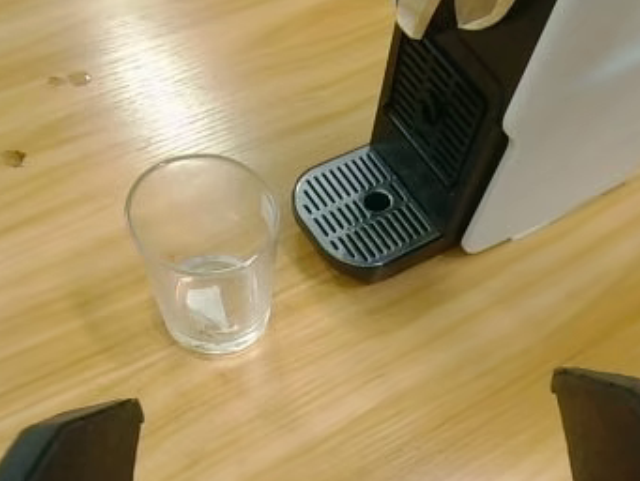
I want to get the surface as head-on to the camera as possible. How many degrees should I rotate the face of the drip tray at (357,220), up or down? Turn it down by 41 deg.
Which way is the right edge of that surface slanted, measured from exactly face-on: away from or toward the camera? Away from the camera.
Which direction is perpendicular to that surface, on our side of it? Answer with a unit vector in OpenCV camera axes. [0.11, -0.62, -0.78]
